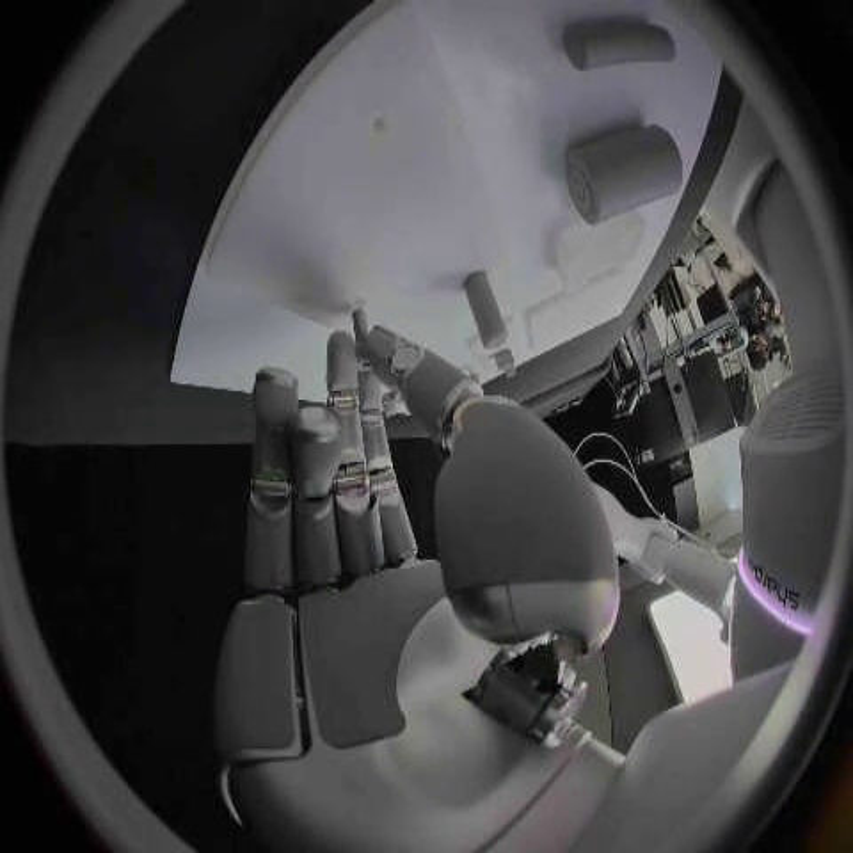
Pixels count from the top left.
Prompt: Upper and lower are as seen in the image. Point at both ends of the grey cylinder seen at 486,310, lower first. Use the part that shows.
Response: 499,346 and 471,274

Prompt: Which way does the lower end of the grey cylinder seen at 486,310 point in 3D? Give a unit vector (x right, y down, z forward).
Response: (0.30, 0.94, -0.19)

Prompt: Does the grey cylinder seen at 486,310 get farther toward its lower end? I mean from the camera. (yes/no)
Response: No.

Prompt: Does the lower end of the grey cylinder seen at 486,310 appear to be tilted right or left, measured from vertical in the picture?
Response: Right.

